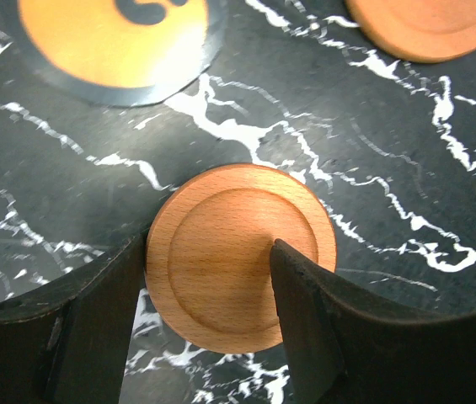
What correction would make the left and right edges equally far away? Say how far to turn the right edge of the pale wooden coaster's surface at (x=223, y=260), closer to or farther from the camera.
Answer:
turn it 9° closer to the camera
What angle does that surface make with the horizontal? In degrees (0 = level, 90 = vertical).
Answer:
1°
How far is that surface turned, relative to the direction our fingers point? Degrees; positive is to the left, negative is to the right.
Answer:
-8
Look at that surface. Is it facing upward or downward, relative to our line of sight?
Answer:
down
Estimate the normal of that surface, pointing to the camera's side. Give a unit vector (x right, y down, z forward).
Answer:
x=0.19, y=0.16, z=-0.97
